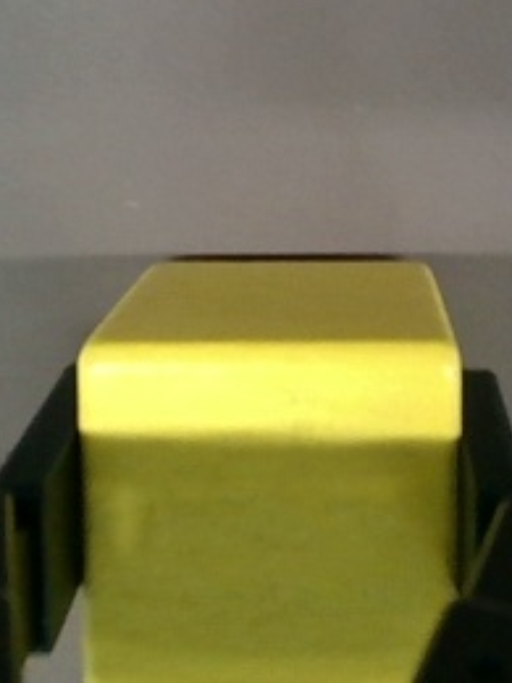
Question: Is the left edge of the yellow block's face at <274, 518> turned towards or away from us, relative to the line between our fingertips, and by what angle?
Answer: 2° towards

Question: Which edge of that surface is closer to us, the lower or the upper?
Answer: upper

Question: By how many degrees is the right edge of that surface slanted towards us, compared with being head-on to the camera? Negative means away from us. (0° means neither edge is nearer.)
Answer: 2

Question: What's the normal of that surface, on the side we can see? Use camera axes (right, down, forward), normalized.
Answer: (-0.05, 0.31, -0.95)

